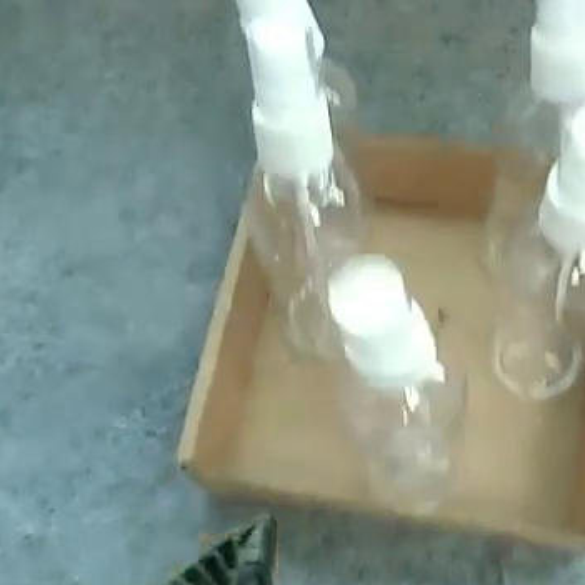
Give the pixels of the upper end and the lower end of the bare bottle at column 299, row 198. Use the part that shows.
column 287, row 14 and column 309, row 361
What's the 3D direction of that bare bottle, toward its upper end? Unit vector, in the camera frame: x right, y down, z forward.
(-0.05, -0.63, -0.77)
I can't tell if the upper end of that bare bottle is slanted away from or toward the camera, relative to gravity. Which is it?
away
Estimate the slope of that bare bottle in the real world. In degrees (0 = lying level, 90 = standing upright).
78 degrees
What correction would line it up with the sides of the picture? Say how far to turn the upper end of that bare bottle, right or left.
turn it 4 degrees right
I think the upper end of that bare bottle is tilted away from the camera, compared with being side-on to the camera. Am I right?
no
